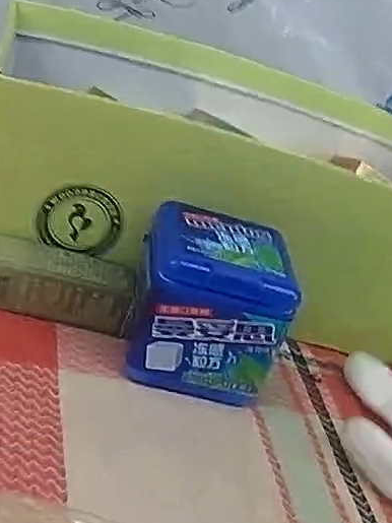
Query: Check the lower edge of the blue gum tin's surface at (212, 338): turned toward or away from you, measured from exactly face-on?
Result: Away
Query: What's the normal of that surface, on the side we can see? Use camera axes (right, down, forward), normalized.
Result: [0.06, 0.47, -0.88]
